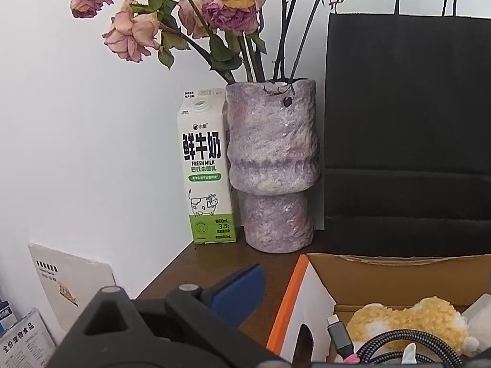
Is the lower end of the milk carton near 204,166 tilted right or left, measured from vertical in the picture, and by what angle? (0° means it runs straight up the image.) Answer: 4° right
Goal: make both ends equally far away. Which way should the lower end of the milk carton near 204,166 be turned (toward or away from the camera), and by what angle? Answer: Turn it 13° toward the camera
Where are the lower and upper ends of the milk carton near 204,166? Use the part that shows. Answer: 213,244 and 202,88
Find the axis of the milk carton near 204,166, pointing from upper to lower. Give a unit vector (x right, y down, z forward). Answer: x=0.06, y=0.96, z=0.26
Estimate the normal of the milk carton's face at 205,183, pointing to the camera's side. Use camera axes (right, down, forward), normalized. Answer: x=-0.14, y=0.28, z=-0.95
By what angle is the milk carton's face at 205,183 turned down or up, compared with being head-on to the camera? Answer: 17° down
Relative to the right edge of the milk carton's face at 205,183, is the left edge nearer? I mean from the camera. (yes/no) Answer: No
